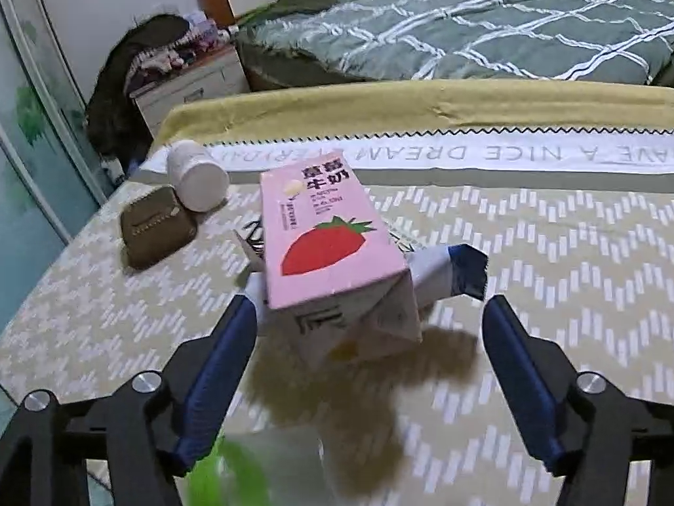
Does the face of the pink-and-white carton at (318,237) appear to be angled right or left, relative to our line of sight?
Left.
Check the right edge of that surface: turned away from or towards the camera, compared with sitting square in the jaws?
Towards.
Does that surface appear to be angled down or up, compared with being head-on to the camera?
Up.
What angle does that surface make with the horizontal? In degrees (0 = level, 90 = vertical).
9 degrees.
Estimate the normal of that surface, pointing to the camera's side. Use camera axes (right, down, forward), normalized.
x=-0.24, y=-0.77, z=-0.59
